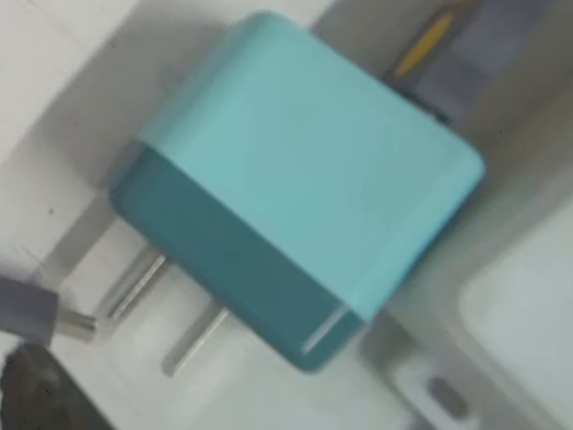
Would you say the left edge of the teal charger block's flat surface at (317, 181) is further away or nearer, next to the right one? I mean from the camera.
Nearer.

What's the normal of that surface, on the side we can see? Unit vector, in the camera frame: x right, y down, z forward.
(0.28, 0.04, -0.96)

